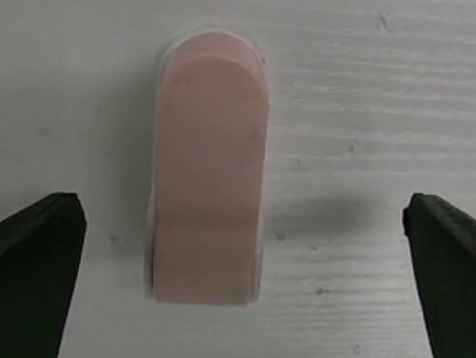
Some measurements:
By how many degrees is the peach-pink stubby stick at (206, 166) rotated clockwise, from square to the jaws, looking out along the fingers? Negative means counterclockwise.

8

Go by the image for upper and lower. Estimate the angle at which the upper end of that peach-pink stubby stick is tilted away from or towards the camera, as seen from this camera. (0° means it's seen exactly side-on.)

Towards by 24°

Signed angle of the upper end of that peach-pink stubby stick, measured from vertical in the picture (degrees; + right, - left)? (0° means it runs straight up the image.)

4

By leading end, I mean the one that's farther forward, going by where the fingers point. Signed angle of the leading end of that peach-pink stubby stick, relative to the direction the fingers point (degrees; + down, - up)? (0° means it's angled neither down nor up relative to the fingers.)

-59

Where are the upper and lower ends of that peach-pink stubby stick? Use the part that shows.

(217, 32) and (196, 303)

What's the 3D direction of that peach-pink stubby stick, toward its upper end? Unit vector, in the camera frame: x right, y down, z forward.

[0.09, -0.91, -0.40]

